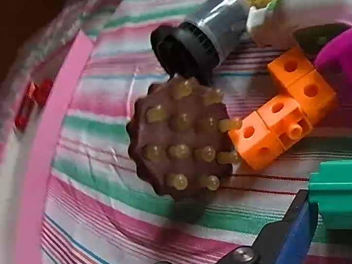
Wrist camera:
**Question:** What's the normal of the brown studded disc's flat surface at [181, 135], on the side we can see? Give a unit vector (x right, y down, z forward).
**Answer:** x=0.15, y=-0.07, z=-0.99

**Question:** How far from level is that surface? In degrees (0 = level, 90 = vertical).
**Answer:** 54 deg

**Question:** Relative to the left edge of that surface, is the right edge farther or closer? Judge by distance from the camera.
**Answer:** Farther

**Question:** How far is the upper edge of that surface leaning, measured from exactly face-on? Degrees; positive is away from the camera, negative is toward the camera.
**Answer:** 3

